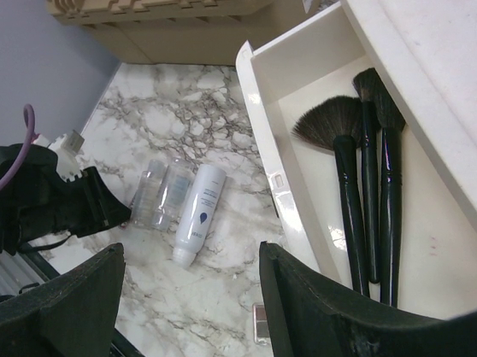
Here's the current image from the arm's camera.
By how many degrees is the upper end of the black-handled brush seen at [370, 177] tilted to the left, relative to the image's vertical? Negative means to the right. 2
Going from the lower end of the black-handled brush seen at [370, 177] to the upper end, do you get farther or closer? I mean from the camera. farther
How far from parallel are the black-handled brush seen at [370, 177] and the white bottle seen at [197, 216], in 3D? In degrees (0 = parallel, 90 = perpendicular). 14 degrees
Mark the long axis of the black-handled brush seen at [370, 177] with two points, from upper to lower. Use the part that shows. [366, 69] and [373, 282]
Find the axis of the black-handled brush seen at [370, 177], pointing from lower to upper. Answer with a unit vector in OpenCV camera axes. [0.06, -0.95, 0.32]
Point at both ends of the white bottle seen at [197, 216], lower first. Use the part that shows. [180, 266] and [213, 166]
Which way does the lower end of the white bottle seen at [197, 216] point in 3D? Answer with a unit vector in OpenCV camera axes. [-0.29, 0.93, -0.23]
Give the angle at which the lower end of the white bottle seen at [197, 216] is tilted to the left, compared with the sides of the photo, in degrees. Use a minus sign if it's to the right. 18
